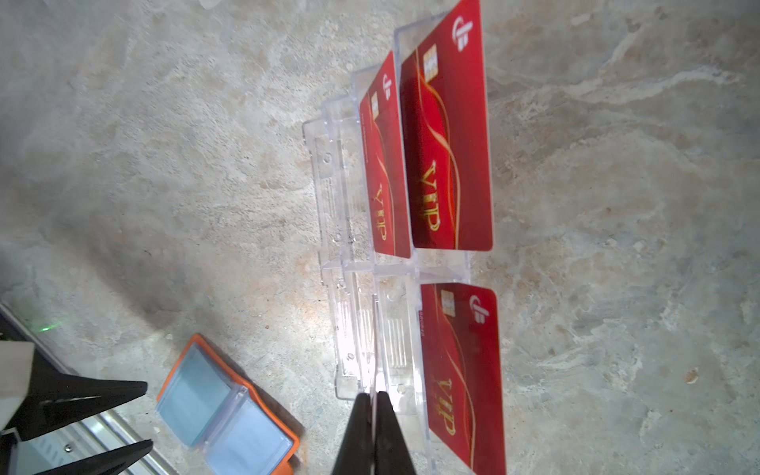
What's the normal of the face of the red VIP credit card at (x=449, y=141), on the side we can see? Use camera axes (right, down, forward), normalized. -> (-0.87, 0.16, -0.46)
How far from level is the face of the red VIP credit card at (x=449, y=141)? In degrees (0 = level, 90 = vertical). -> 52°
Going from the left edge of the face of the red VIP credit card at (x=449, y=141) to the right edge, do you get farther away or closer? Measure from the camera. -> closer
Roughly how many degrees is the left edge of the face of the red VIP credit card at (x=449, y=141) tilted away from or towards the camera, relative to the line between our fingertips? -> 64° away
